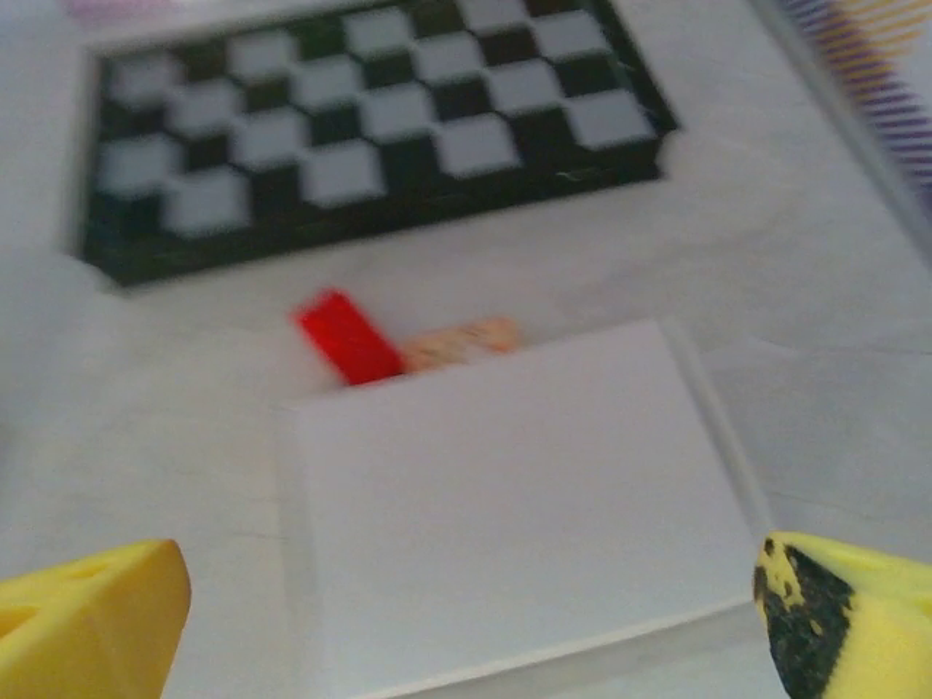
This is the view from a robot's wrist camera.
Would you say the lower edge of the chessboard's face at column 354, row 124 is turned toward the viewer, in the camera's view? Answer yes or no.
yes

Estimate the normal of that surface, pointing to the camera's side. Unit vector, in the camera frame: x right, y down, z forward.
(-0.06, -0.45, -0.89)

